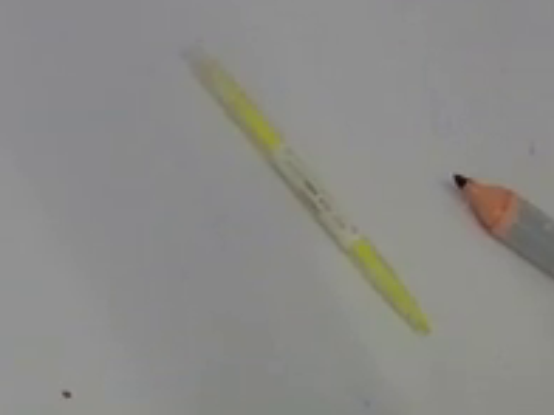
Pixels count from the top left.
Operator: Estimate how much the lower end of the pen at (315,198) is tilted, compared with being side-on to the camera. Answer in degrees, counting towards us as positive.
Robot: 18
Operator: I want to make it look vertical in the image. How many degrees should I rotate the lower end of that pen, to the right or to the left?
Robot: Turn it 40° left
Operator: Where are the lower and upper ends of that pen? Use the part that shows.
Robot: (427,332) and (192,50)
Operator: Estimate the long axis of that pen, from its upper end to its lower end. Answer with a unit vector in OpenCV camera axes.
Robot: x=0.62, y=0.71, z=-0.32
